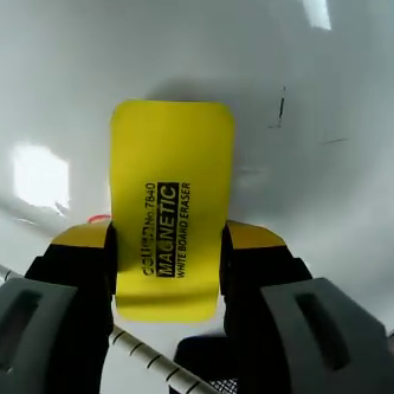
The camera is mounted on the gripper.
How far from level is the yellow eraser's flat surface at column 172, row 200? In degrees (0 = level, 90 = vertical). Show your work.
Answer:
Normal (right, down, forward): [0.14, 0.23, -0.96]
Up: [0.16, 0.31, -0.94]
Result: 5 degrees
